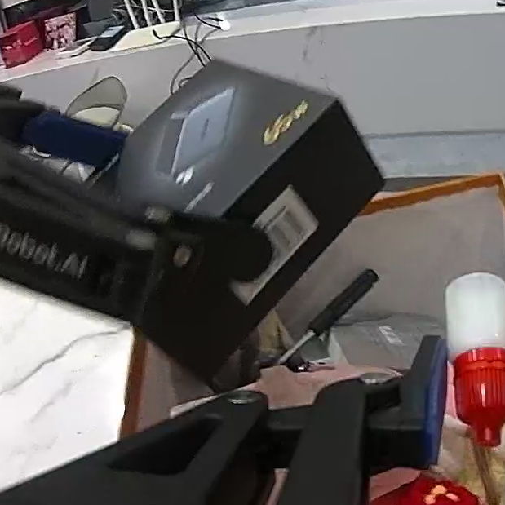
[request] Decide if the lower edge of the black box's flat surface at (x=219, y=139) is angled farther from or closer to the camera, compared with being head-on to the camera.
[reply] Closer.
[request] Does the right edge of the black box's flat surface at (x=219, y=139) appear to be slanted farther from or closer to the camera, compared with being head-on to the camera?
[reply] Closer.
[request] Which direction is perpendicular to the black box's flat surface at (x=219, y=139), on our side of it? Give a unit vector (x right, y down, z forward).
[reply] [-0.53, -0.57, -0.63]
